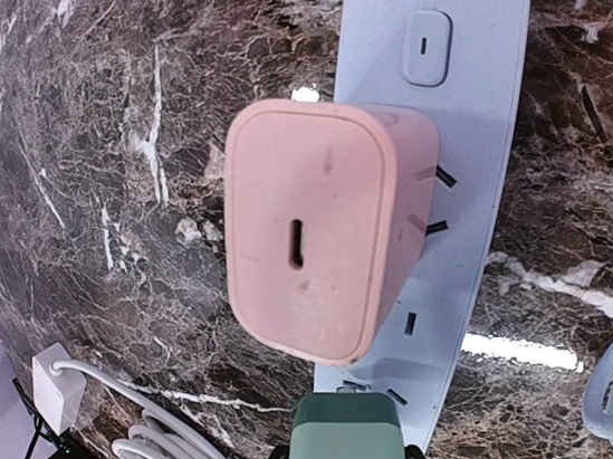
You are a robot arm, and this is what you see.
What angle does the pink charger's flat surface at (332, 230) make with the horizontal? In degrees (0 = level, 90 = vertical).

1 deg

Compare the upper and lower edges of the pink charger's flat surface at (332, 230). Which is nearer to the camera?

the upper edge

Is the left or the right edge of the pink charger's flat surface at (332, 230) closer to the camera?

the right edge

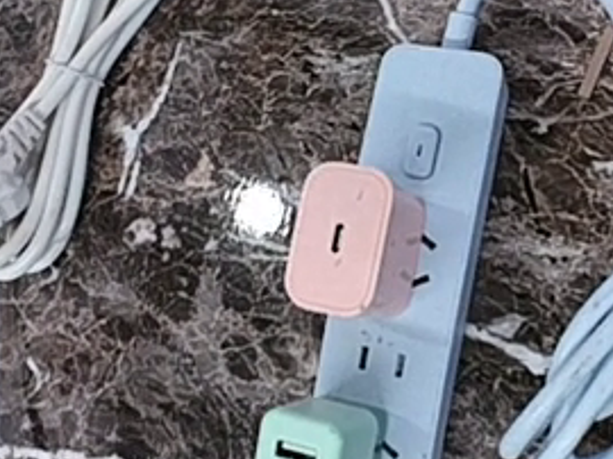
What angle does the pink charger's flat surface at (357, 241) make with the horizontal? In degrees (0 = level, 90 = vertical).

1 deg

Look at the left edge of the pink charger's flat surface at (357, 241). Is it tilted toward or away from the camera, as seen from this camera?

away from the camera

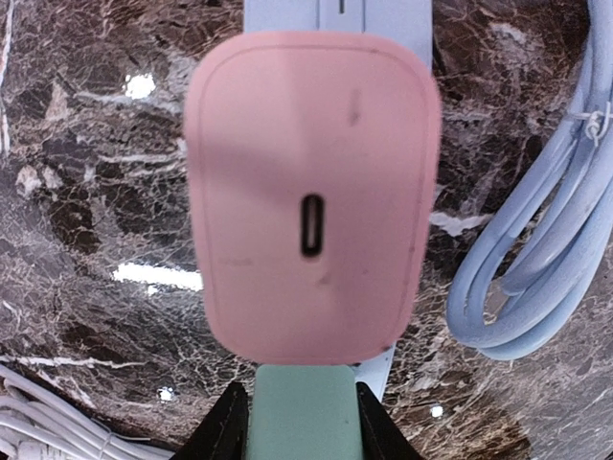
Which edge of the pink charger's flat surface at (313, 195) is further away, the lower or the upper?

the lower edge

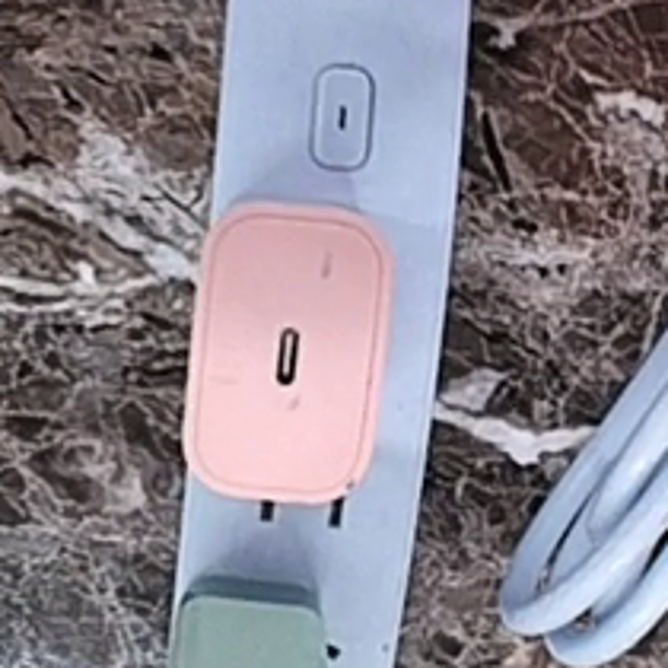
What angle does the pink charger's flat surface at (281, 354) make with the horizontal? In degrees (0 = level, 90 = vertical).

1 deg

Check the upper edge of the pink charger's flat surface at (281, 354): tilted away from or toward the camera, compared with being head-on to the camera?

toward the camera

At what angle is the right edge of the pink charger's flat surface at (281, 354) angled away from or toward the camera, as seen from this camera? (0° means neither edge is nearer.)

1 deg away from the camera

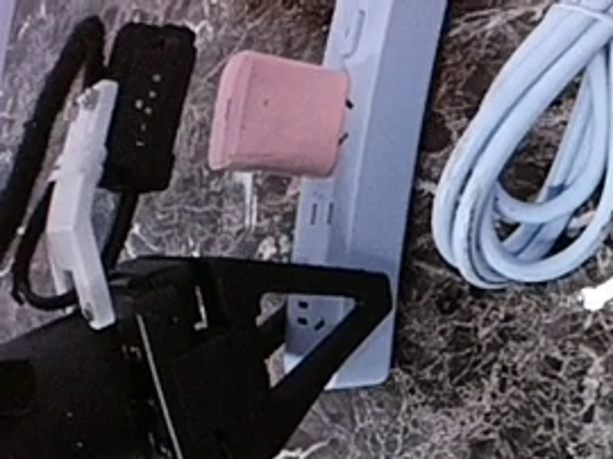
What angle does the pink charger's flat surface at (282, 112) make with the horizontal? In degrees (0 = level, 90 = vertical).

78 deg

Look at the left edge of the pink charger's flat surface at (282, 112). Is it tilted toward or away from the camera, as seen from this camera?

toward the camera

